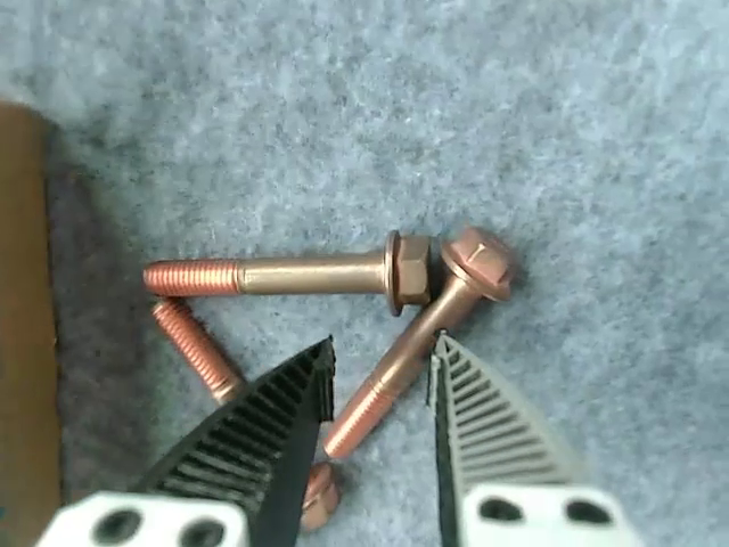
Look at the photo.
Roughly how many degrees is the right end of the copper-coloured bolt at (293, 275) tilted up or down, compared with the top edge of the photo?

Up by 2 degrees

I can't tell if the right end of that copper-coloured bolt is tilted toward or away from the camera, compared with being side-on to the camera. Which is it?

Toward the camera

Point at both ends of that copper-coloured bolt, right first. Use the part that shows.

(430, 271) and (144, 280)

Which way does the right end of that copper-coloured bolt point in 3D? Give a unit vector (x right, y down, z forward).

[0.96, -0.03, -0.27]

